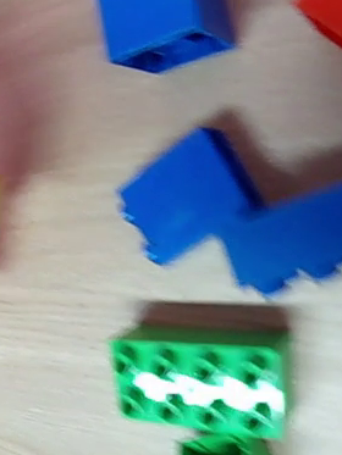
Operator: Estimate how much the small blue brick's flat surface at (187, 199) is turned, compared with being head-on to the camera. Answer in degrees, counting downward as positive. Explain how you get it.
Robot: Normal (right, down, forward): (-0.47, 0.11, -0.88)
Result: 4
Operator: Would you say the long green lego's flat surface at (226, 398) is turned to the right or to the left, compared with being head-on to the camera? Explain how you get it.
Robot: Normal (right, down, forward): (-0.46, 0.07, -0.89)
Result: To the left
